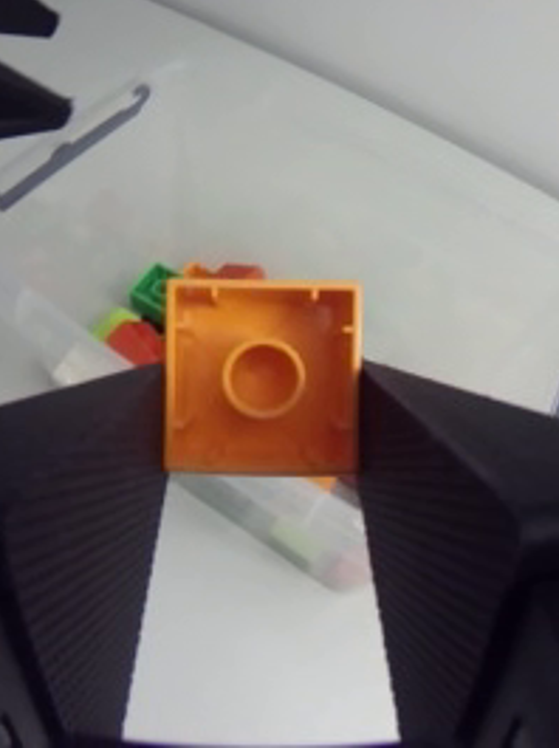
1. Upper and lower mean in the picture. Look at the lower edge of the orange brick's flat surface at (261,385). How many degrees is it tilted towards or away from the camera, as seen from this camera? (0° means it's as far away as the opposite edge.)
2 deg away from the camera
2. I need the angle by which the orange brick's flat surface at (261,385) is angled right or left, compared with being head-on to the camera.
0 deg
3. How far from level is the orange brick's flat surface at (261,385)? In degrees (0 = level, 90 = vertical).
31 deg
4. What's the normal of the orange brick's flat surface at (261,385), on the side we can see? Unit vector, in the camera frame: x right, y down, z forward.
x=0.03, y=0.02, z=-1.00
